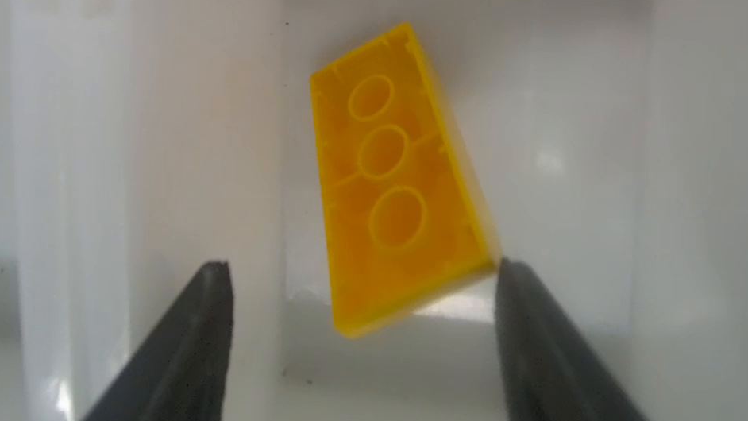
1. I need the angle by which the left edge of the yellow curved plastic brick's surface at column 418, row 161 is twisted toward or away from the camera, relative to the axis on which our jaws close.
29° away from the camera
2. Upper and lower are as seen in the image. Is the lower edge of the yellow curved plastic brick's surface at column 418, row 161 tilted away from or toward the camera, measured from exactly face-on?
toward the camera
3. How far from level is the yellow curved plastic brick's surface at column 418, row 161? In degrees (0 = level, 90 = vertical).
55°
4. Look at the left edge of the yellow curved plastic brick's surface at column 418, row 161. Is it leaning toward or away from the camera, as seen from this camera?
away from the camera
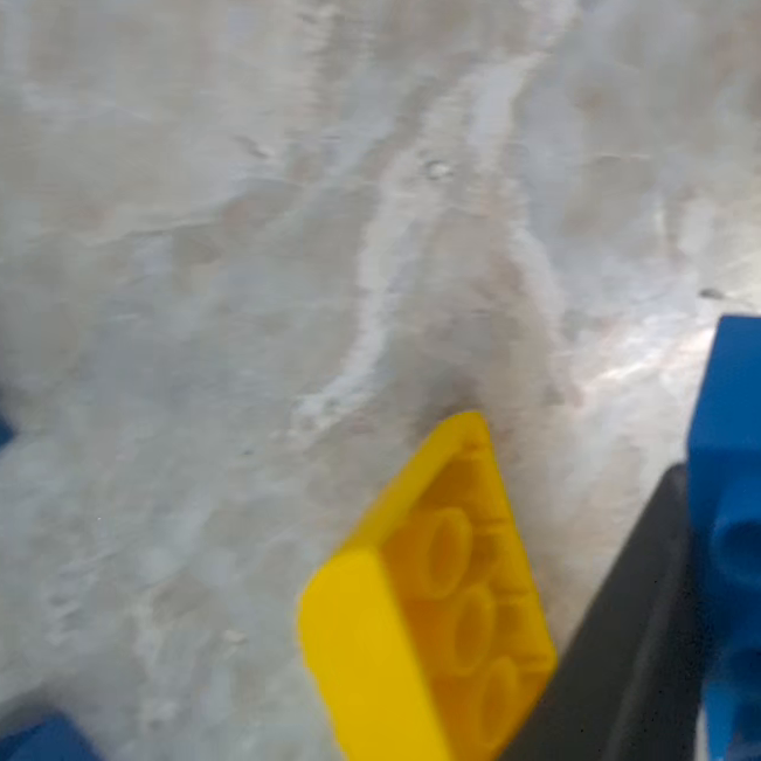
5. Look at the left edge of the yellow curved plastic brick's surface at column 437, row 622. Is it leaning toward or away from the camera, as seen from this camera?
toward the camera
